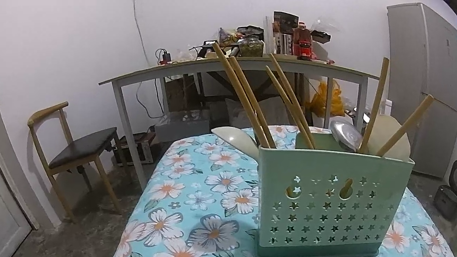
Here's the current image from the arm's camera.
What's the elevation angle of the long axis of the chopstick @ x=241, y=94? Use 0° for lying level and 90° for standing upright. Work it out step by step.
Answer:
Ends: upper x=213, y=43; lower x=266, y=148
Axis, lower to upper (right, down, forward): x=-0.43, y=-0.85, z=-0.30
Up: x=-0.04, y=-0.95, z=-0.31
Result: 67°
